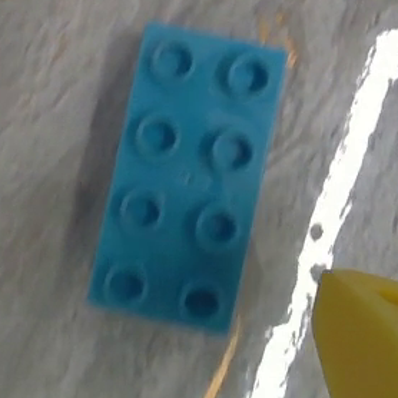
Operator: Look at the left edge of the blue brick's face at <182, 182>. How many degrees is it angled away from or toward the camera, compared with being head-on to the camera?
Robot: 4° toward the camera.
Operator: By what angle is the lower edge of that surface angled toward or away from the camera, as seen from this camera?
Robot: 7° away from the camera.
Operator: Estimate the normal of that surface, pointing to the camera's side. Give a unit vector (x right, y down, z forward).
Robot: (0.10, 0.15, -0.98)
